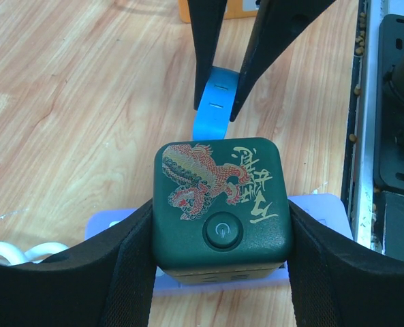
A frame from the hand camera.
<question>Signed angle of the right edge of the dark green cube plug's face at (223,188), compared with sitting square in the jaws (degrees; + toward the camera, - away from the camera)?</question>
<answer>-1</answer>
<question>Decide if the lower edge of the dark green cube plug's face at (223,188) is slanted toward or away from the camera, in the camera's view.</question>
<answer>toward</answer>
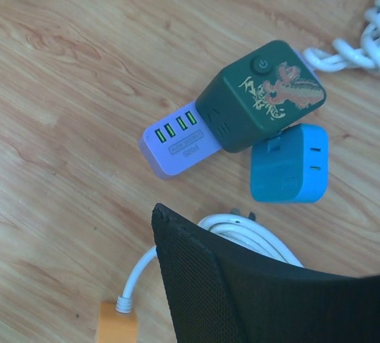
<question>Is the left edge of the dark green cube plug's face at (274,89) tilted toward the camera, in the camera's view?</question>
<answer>yes</answer>
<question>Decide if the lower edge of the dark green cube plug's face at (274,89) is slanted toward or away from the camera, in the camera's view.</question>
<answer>toward</answer>
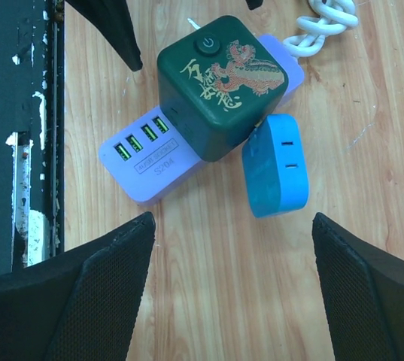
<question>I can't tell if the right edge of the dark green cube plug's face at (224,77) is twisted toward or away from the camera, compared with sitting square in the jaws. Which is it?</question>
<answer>away</answer>
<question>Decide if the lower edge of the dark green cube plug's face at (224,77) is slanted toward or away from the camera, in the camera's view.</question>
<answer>toward</answer>
